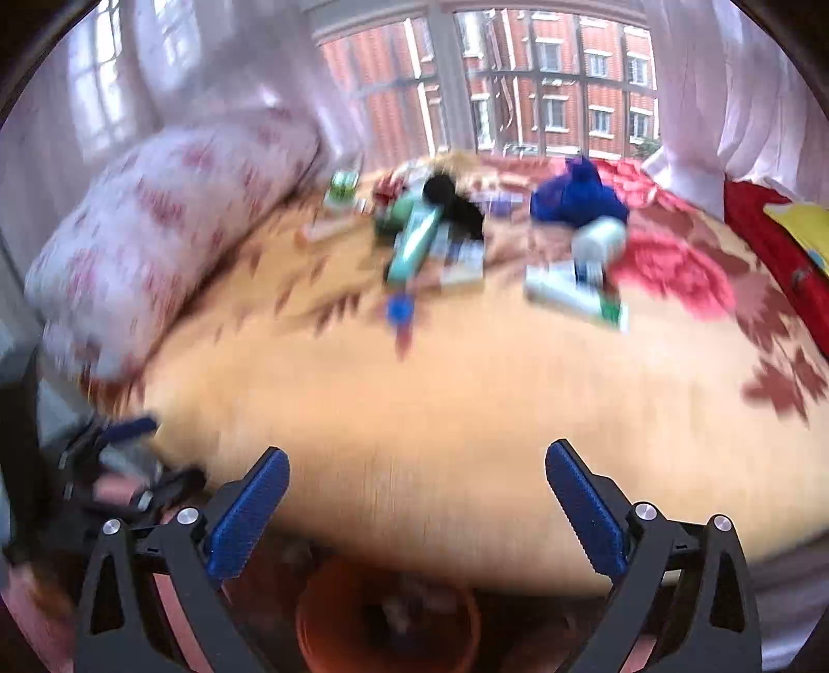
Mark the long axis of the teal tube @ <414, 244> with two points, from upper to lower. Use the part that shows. <431, 203> and <397, 285>
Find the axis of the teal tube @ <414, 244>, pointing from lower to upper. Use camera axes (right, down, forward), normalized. [0.30, -0.88, 0.37]
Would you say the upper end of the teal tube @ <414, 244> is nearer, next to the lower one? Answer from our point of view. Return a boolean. false
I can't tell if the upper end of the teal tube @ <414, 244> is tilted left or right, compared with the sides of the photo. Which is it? right
